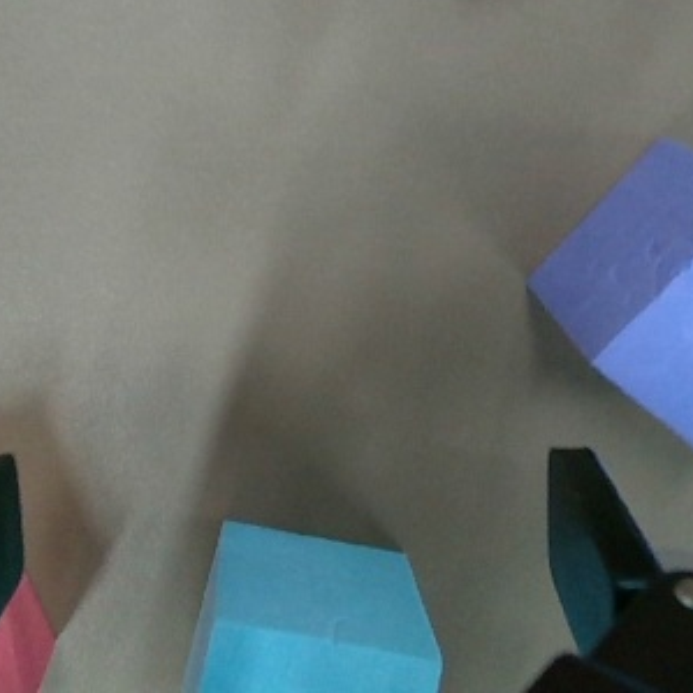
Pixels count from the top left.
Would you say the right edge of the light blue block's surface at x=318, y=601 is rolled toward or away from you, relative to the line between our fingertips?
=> Away from me.
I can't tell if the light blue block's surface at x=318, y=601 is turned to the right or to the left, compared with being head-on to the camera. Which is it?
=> To the right.
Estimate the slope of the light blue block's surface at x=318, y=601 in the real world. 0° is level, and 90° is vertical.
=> 83°.
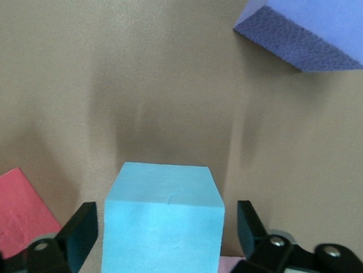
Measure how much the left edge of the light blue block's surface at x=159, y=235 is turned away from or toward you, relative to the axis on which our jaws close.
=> 4° toward me.
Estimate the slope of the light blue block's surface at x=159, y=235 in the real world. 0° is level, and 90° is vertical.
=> 3°.
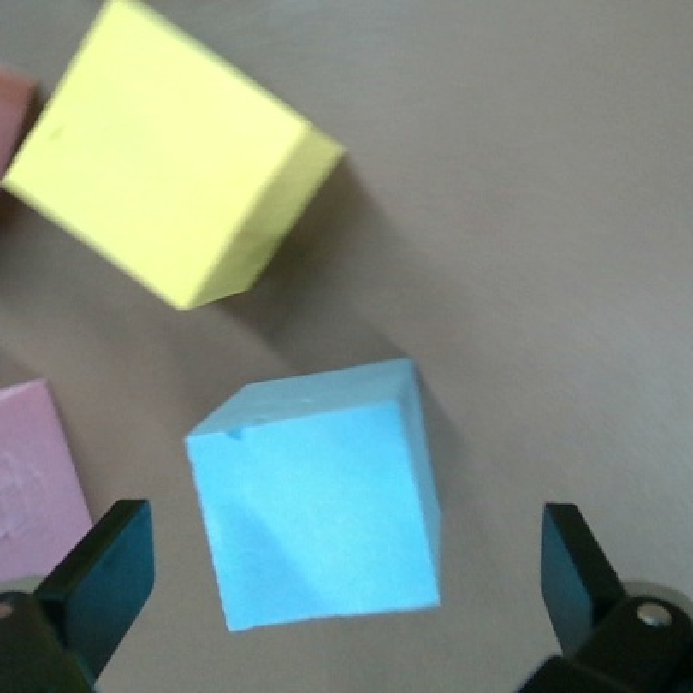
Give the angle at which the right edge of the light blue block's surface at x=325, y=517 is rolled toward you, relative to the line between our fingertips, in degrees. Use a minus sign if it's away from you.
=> 4
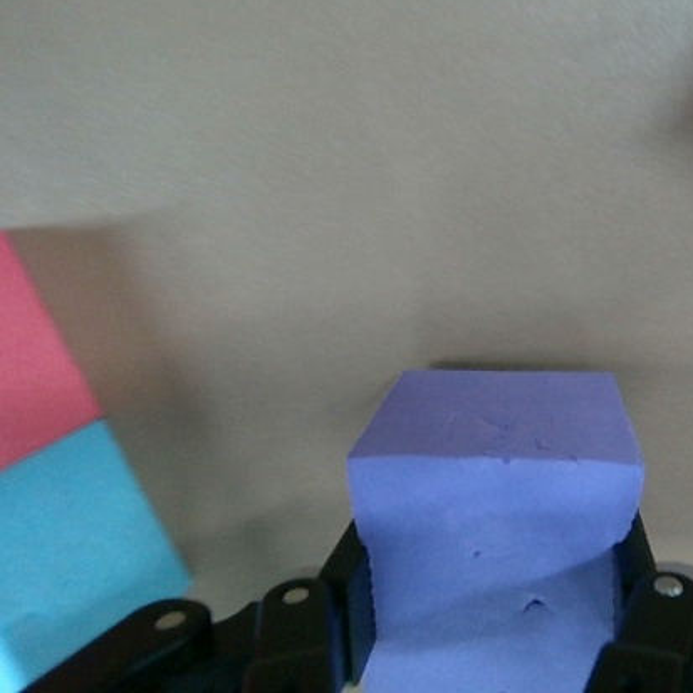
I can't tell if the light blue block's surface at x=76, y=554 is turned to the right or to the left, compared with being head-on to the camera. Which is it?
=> To the right.
